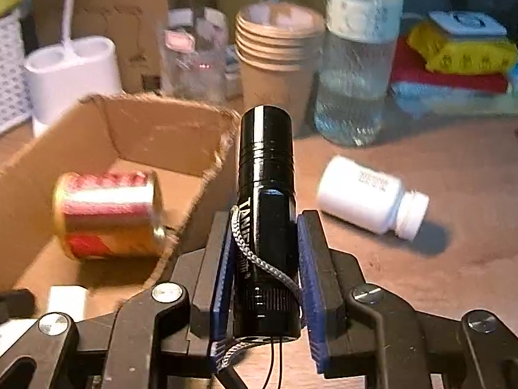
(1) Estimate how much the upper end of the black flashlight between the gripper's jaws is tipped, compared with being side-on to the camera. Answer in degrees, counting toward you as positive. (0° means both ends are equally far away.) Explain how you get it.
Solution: Ends: upper 264,105; lower 268,341
Axis, lower to upper (right, down, forward): (-0.01, -0.88, 0.48)
Result: -27
